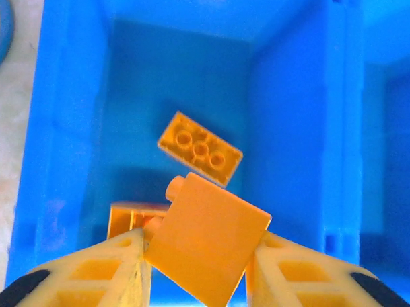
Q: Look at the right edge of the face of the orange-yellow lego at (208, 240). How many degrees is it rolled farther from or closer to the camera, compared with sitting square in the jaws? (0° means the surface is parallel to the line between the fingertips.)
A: 5 degrees closer to the camera
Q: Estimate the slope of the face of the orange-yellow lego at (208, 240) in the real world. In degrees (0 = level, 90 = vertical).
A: 19 degrees
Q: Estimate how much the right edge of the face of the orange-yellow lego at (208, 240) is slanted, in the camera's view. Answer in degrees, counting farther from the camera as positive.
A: -3
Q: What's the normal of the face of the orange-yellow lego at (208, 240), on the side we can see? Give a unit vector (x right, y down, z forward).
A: x=-0.06, y=-0.22, z=-0.97
